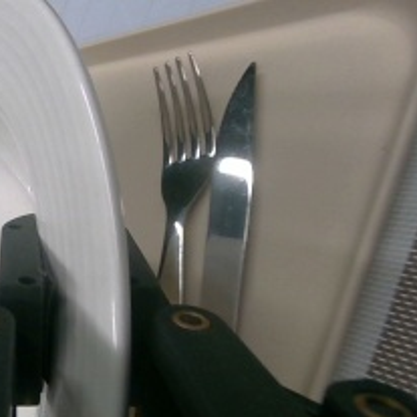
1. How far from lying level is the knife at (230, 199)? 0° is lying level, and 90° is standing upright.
2°
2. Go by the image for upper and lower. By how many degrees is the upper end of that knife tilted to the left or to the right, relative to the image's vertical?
to the right by 6°
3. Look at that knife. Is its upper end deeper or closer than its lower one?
deeper
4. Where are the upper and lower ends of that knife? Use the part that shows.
(244, 63) and (216, 326)
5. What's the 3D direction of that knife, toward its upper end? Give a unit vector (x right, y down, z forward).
(0.09, -0.94, 0.33)
